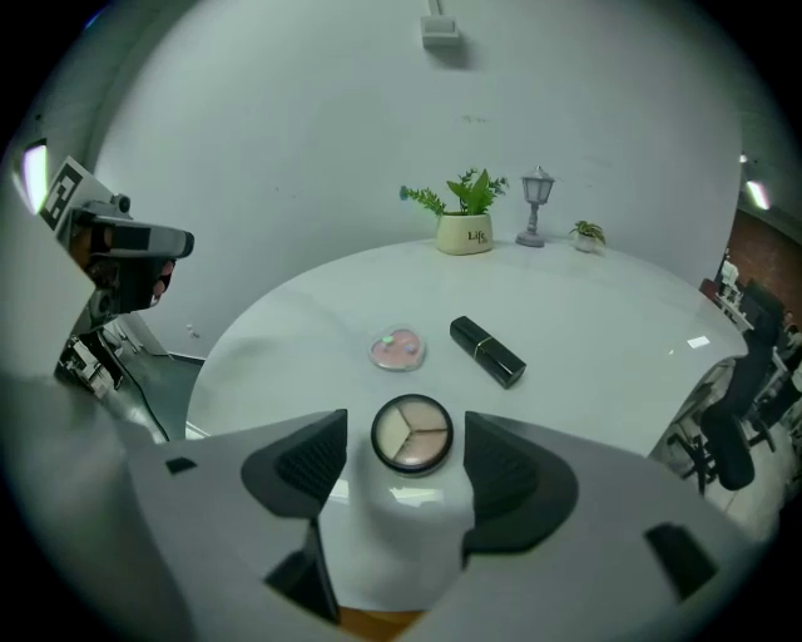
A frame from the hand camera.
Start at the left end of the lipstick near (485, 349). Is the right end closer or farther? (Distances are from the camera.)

closer

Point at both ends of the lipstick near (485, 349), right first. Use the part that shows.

(518, 379) and (452, 321)

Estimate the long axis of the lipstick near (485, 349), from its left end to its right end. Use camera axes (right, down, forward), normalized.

(0.44, 0.53, -0.72)

